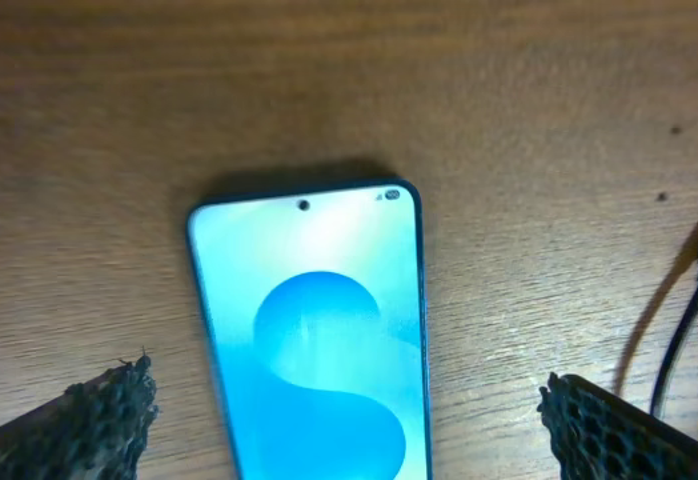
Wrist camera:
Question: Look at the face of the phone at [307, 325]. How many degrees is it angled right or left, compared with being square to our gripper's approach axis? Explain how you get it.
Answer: Normal (right, down, forward): x=0.12, y=0.27, z=-0.96
Fingers: x=0.02, y=-0.44, z=0.90
Result: 8° right

